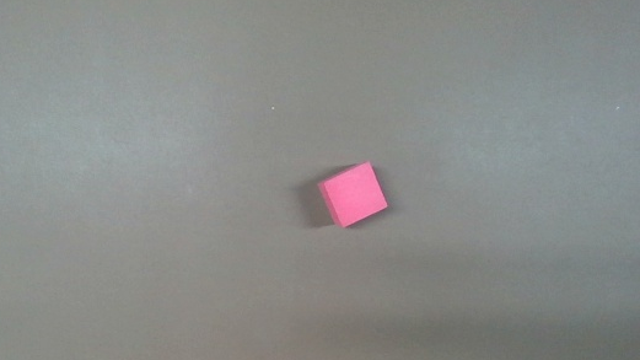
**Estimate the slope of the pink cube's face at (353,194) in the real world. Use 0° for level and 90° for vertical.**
1°

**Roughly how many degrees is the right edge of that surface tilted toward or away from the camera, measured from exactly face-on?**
away by 9°

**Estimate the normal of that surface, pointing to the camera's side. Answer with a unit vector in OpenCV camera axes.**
[0.09, -0.01, -1.00]

